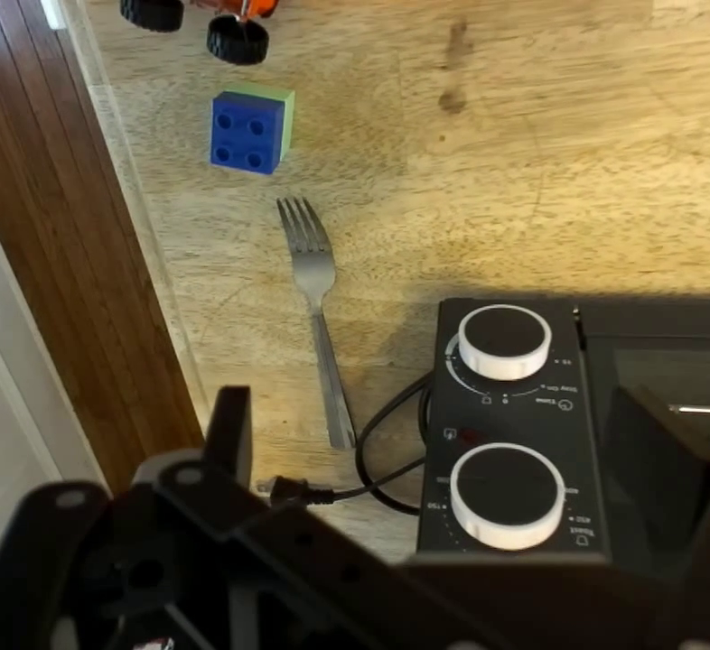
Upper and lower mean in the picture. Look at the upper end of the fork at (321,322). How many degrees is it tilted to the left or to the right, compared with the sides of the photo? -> 9° to the left
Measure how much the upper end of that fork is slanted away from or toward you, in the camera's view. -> 33° toward me
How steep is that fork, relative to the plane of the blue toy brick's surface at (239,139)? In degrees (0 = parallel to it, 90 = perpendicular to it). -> 1°
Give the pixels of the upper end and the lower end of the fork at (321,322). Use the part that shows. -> (300,195) and (341,449)
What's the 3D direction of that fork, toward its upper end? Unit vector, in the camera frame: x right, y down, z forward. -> (-0.11, -0.84, -0.54)
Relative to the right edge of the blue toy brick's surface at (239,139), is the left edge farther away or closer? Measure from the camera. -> farther away
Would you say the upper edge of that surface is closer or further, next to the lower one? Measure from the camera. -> closer
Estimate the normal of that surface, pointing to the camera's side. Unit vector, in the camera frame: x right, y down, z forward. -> (-0.18, 0.57, -0.80)
